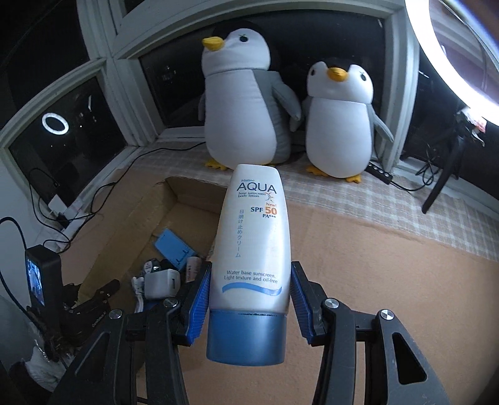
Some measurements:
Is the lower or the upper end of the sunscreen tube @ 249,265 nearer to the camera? Lower.
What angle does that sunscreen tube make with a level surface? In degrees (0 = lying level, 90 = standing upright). 6 degrees.
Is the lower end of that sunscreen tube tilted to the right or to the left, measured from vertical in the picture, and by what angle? 3 degrees left.
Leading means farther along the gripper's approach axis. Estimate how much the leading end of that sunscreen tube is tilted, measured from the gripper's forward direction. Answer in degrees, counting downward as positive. -42
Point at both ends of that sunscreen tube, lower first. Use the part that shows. 245,365 and 254,164
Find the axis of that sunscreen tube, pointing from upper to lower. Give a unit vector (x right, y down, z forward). x=-0.04, y=0.80, z=-0.60
